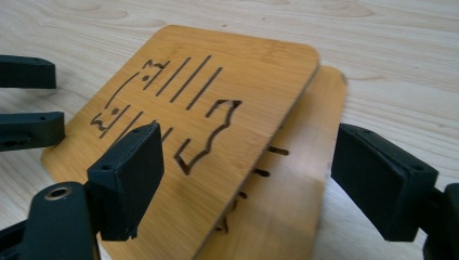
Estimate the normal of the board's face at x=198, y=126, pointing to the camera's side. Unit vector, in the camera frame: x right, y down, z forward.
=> [-0.27, -0.49, -0.83]
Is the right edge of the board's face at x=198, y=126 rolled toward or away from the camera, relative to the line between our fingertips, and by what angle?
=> 16 degrees toward
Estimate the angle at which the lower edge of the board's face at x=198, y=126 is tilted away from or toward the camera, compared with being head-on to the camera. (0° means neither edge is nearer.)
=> 33 degrees toward
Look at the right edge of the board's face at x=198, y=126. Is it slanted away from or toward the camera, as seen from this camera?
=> toward
